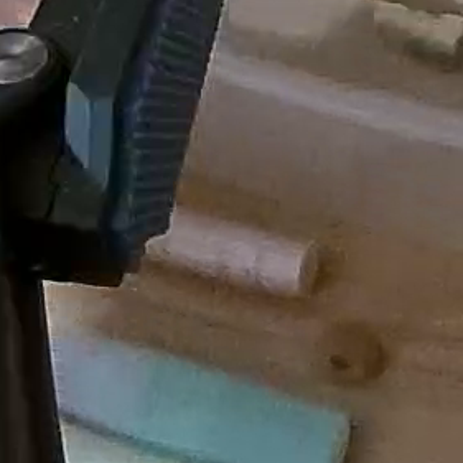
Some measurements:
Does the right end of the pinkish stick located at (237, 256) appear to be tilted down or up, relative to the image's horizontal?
down
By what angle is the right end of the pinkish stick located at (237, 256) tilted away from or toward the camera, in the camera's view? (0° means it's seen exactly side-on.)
toward by 21°
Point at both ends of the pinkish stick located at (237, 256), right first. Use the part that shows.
(322, 276) and (153, 232)
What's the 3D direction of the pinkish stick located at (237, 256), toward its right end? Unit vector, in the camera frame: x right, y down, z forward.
x=0.90, y=0.23, z=-0.37
